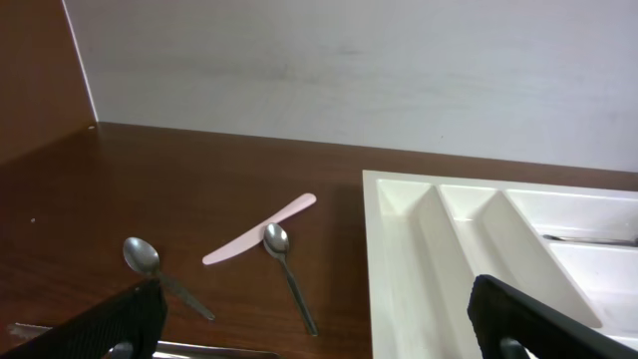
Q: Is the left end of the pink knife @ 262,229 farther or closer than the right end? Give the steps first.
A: Ends: left 205,266; right 313,194
Axis, right to left (right, down, forward): (-0.61, 0.38, -0.70)
Result: Closer
